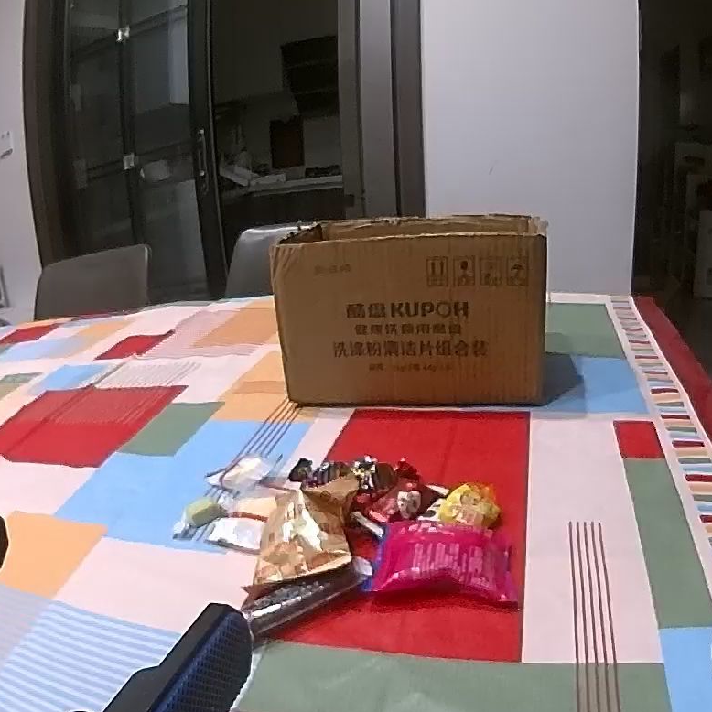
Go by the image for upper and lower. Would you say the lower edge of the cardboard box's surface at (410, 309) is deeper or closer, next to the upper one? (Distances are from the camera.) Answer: Deeper.
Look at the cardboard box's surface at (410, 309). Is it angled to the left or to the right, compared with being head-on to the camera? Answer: To the left.
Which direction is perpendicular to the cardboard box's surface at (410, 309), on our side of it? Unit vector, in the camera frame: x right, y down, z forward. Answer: [-0.24, 0.37, -0.90]
